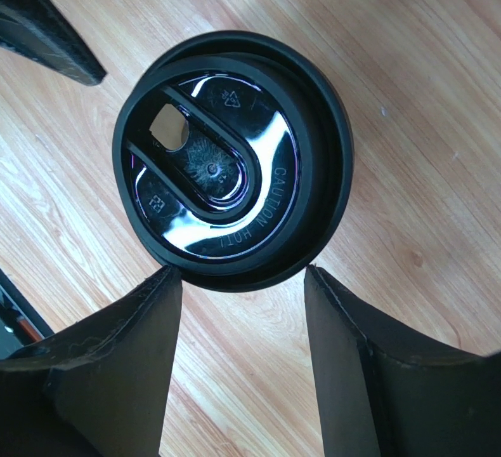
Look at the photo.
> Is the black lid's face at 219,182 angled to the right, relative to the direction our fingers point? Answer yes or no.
No.
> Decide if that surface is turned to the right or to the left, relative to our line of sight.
Left.
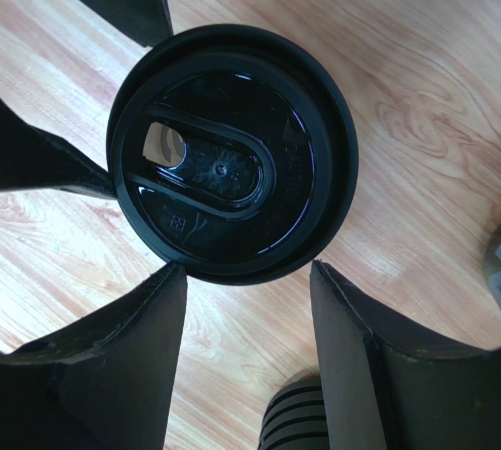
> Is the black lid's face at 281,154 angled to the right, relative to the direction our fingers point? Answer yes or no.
No.
